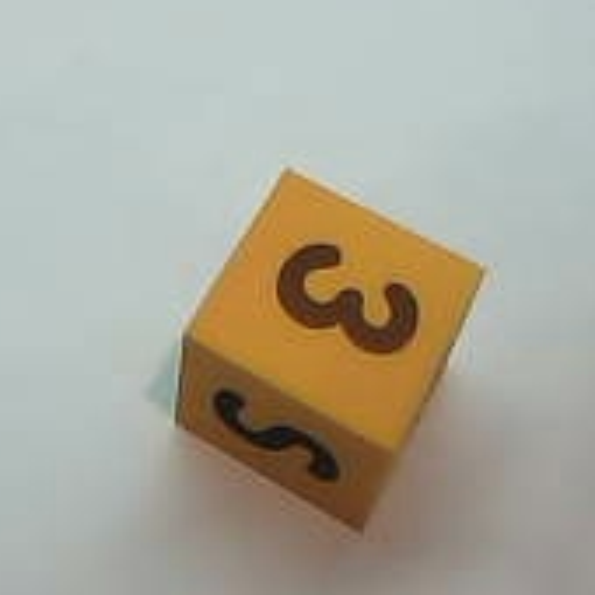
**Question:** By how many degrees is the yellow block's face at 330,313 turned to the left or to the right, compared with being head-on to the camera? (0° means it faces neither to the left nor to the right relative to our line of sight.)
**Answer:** 8 deg right

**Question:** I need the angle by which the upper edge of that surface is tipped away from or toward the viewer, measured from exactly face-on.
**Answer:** 25 deg away

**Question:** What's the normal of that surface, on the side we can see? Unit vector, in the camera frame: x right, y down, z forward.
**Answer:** x=0.11, y=-0.43, z=-0.89

